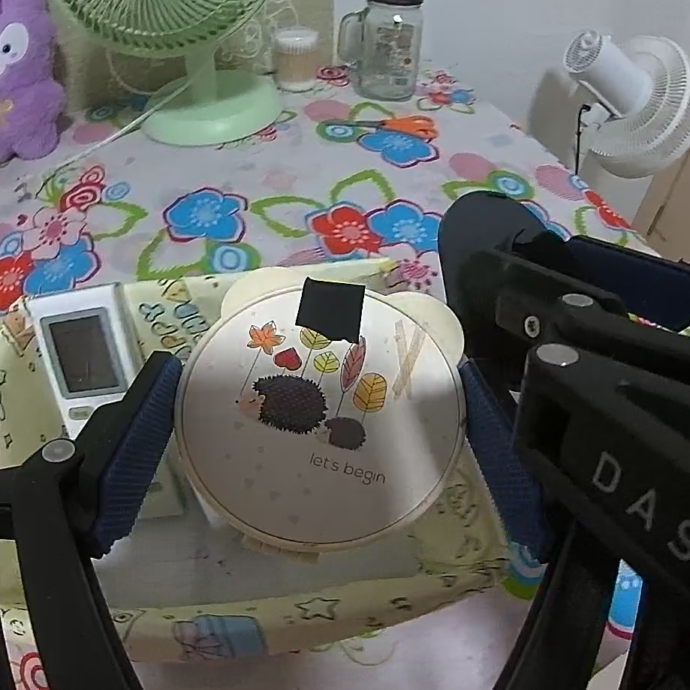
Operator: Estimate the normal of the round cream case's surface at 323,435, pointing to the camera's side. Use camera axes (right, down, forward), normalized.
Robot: [0.06, -0.43, -0.90]
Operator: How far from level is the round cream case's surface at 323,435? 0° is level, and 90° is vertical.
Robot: 9°.
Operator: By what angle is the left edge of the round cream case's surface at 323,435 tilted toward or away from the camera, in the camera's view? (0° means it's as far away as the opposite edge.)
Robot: Toward by 2°.
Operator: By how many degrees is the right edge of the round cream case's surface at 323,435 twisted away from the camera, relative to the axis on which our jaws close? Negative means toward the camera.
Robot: 0
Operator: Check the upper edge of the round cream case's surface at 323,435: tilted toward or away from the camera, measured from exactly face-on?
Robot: Away.
